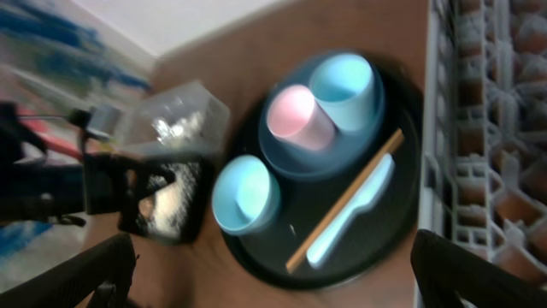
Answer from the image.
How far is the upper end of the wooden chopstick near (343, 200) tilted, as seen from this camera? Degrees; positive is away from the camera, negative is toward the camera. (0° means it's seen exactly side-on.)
-5
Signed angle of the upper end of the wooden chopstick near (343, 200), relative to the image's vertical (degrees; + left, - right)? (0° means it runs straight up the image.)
-39
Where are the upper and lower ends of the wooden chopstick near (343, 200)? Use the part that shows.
(401, 129) and (286, 269)
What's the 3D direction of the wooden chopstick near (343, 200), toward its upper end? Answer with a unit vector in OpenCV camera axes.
x=0.61, y=-0.79, z=-0.10
